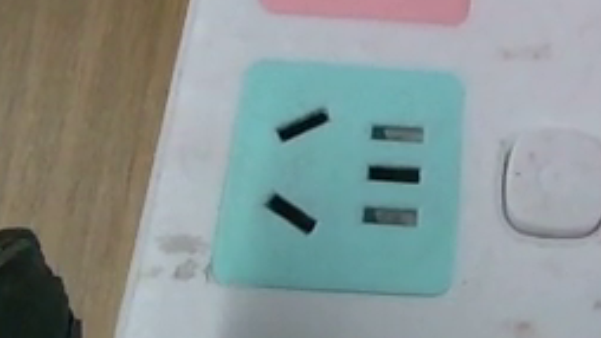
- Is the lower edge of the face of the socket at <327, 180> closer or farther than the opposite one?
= closer
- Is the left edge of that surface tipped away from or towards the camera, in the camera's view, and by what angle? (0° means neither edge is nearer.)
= 5 deg away from the camera
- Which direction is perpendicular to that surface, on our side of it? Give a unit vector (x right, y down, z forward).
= x=-0.11, y=-0.30, z=-0.95
